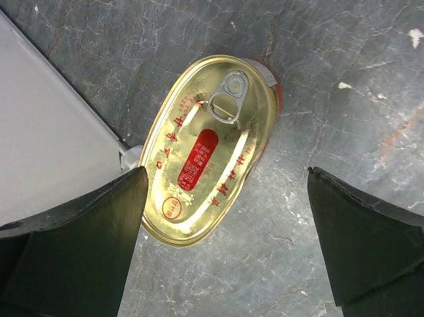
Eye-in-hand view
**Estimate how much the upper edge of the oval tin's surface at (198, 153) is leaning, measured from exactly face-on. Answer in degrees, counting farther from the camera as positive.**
-20

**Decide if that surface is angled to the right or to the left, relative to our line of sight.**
Left

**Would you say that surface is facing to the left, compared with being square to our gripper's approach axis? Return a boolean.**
True

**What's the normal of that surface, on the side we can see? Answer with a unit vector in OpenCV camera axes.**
(-0.36, 0.32, -0.88)

